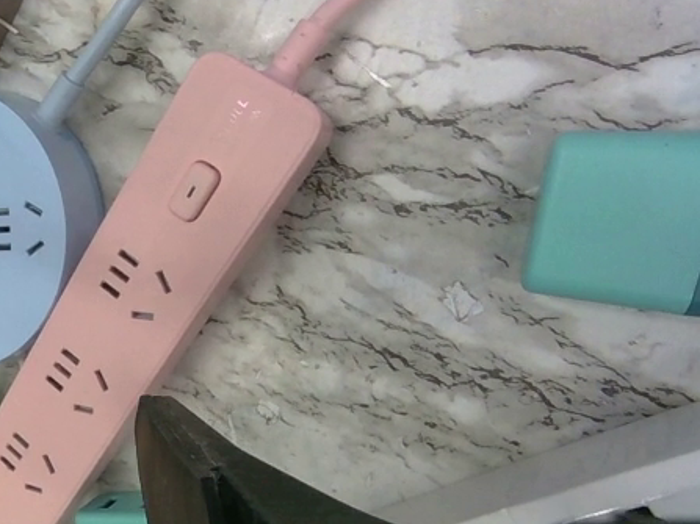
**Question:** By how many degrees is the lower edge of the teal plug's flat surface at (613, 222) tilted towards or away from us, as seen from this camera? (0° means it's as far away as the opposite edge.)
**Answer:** 2° away from us

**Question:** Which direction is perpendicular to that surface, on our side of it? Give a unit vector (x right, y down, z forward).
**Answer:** [-0.21, 0.07, -0.98]

